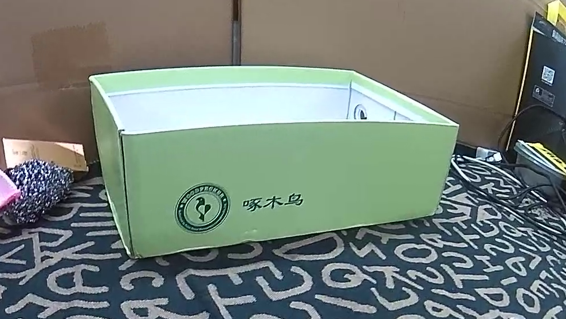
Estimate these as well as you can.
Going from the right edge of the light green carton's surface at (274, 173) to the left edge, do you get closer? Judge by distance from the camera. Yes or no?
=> Yes.
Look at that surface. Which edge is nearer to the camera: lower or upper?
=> Upper.
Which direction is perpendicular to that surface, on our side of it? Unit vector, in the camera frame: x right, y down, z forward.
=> (0.47, 0.41, -0.78)
